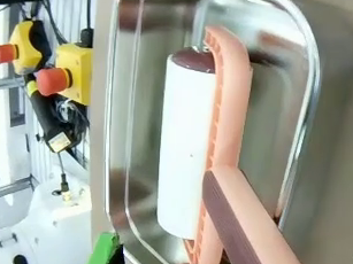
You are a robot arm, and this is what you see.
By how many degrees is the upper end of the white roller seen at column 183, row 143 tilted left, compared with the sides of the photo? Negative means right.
-4
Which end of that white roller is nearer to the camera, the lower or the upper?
upper
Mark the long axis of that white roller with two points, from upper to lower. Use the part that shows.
column 191, row 49 and column 177, row 238
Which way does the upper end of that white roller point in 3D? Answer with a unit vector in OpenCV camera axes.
[0.07, -0.92, -0.39]
